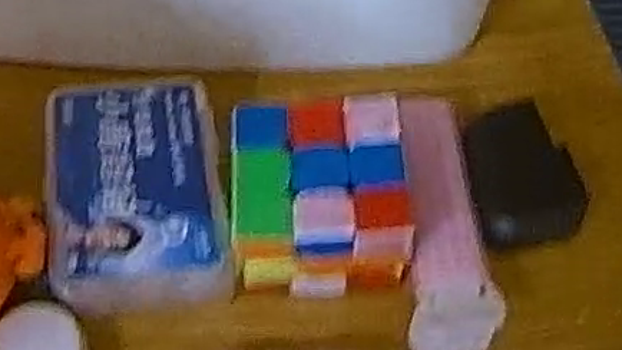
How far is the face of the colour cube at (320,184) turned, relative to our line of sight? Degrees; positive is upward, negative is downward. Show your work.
Normal (right, down, forward): (-0.01, -0.47, -0.89)
Result: 27

